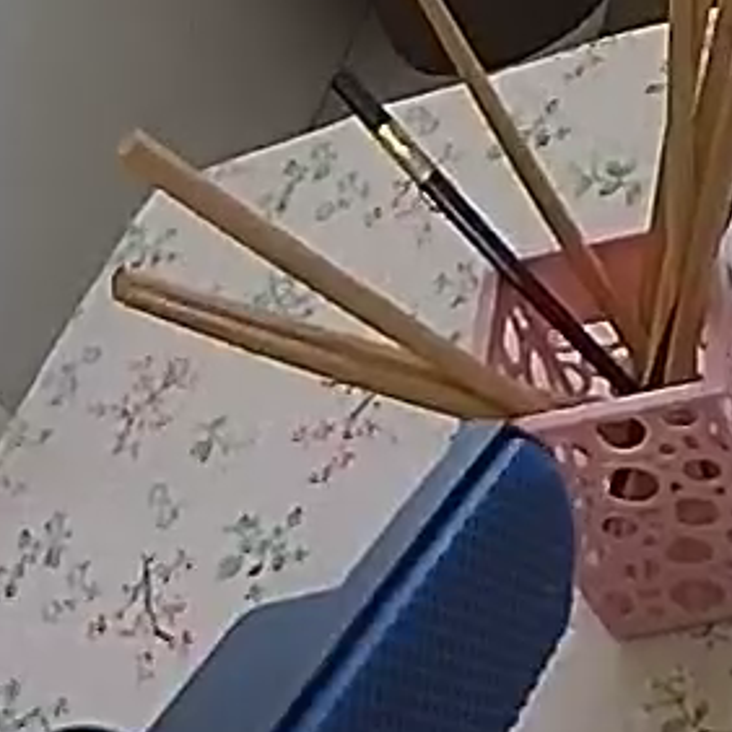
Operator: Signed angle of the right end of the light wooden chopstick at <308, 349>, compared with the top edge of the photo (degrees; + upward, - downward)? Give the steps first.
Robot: Ends: right <507, 411>; left <111, 280>
Result: -18
